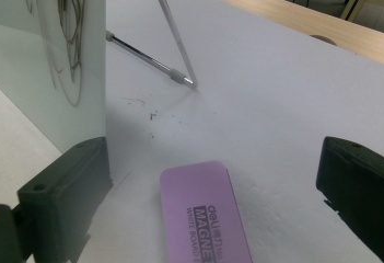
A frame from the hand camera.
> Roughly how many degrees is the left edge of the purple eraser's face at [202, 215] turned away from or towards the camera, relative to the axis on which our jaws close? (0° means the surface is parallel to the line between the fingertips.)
3° away
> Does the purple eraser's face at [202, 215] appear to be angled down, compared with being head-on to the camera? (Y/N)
N
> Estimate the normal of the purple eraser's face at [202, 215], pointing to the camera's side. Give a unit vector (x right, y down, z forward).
[-0.05, -0.56, -0.83]
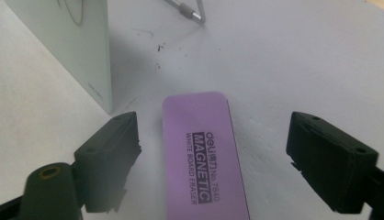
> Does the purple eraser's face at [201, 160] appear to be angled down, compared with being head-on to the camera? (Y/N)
N
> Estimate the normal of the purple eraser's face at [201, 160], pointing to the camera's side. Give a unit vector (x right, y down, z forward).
[-0.03, -0.41, -0.91]
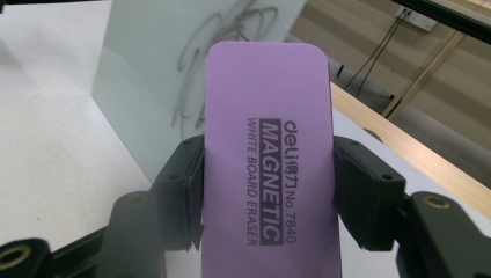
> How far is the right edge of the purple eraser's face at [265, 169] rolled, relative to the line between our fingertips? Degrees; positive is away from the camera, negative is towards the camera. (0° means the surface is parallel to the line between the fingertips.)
1
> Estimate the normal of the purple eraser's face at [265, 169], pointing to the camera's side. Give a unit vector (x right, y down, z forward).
[0.02, -0.15, -0.99]
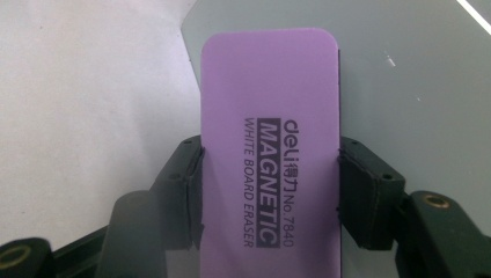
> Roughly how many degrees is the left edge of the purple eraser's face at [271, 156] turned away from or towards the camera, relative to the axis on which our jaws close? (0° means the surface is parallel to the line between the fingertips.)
7° away
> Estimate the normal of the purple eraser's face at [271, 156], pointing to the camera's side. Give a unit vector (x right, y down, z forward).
[-0.12, -0.09, -0.99]
